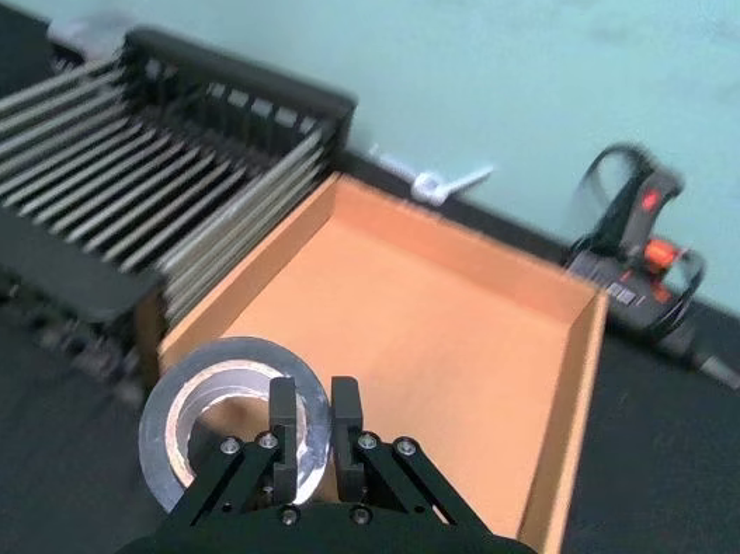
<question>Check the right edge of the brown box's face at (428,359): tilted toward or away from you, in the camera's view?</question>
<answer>Away from me.</answer>
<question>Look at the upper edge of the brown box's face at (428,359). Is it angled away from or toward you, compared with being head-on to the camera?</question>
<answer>Away from me.</answer>
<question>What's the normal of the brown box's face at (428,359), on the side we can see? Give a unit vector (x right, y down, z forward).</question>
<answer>[0.18, -0.71, -0.68]</answer>
